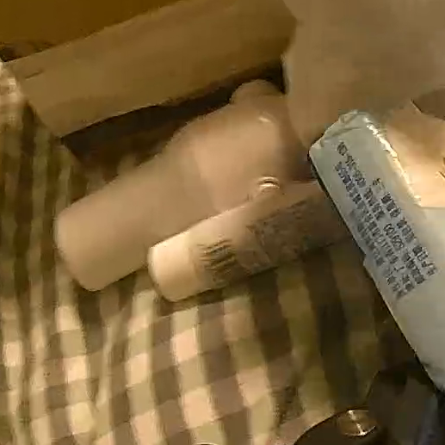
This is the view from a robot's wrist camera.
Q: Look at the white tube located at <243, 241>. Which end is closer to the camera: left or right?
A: Right.
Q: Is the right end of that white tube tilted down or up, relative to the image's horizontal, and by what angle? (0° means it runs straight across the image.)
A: 23° up.
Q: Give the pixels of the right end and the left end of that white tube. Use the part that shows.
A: <336, 203> and <152, 280>
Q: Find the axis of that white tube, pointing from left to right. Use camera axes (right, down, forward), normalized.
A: [0.89, -0.36, -0.27]
